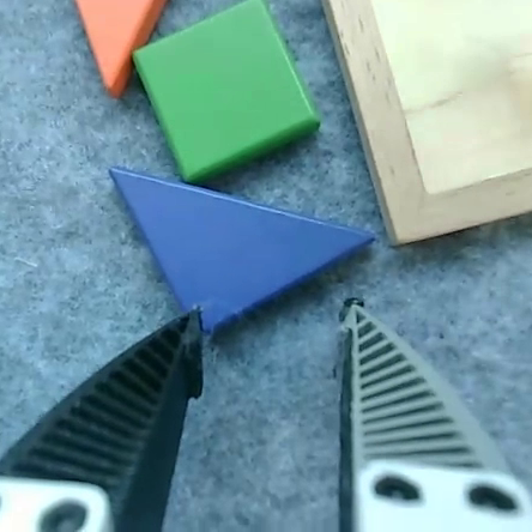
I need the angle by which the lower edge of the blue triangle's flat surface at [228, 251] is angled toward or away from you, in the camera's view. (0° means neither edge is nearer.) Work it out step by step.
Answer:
Normal (right, down, forward): [-0.02, -0.04, -1.00]
Result: toward by 4°
